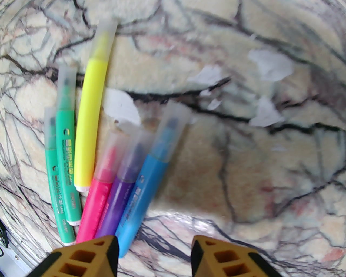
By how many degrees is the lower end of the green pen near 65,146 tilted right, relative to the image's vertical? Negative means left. 3
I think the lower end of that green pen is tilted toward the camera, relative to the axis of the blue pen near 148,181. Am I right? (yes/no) yes
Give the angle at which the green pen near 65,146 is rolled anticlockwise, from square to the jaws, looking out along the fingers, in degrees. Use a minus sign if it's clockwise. 0
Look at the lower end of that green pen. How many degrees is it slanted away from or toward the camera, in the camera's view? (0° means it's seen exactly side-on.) away by 6 degrees
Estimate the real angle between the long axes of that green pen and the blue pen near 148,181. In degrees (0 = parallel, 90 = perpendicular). 24 degrees
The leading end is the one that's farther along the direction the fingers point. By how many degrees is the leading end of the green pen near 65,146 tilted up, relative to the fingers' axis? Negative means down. 66
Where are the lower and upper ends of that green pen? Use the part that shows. 75,225 and 68,66
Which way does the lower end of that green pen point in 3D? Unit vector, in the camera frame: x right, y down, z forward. [0.00, 1.00, 0.05]
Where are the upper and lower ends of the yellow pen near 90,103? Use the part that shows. 109,18 and 83,191
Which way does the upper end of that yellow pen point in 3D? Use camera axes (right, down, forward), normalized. [0.15, -0.99, -0.07]
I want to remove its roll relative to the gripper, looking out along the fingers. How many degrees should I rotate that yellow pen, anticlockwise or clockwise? turn it anticlockwise by 9 degrees
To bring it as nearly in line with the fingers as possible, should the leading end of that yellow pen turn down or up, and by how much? turn it down by 68 degrees
